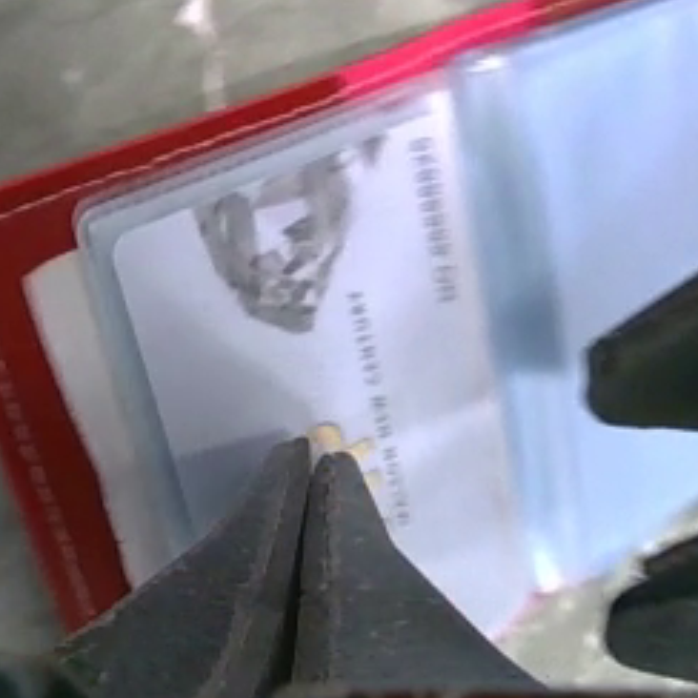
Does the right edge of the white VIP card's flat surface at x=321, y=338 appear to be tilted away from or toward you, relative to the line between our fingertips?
away
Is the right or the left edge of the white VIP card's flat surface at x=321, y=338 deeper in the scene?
right
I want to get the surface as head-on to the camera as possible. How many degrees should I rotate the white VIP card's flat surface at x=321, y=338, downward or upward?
turn it up by 13°
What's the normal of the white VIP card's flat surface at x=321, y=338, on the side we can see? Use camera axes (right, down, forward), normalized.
[0.57, 0.20, -0.80]
